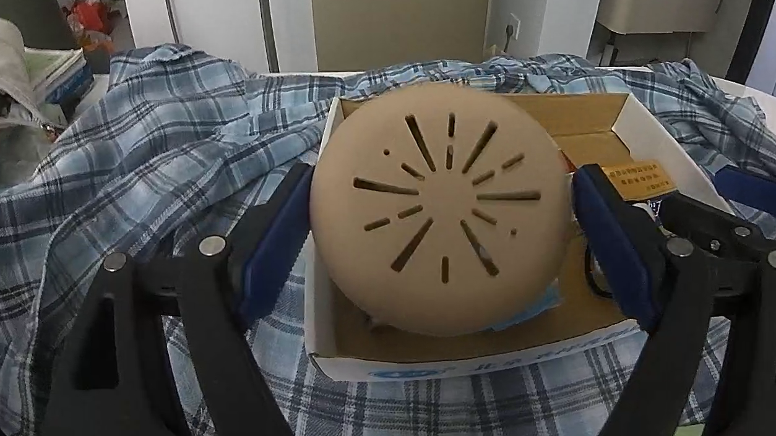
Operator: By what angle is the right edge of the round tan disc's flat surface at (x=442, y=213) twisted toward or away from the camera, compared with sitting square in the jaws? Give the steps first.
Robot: Normal (right, down, forward): x=-0.10, y=-0.17, z=-0.98
Line between the fingertips: x=0.99, y=0.03, z=-0.14
Result: 2° away
